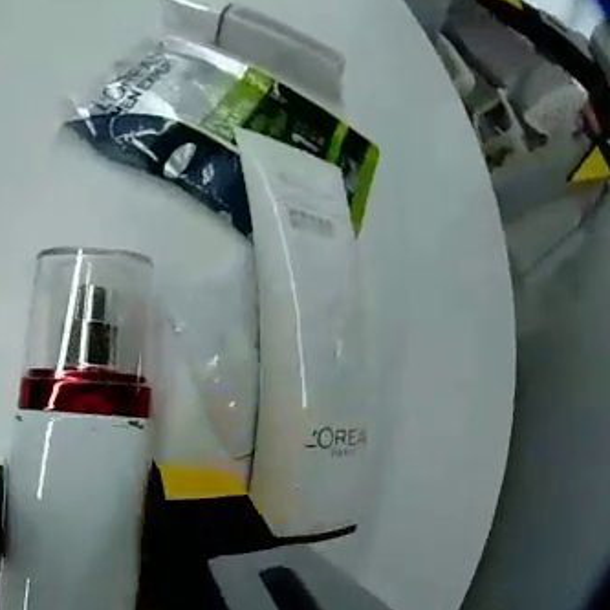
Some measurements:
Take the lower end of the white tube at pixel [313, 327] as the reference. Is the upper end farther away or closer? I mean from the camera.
Farther away.
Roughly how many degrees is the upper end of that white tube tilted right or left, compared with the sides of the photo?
3° left.
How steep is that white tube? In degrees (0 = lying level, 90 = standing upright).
2°.
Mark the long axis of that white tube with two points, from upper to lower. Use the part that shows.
[277, 121] and [300, 536]
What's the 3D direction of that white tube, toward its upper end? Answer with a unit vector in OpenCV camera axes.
[-0.08, -0.93, 0.37]
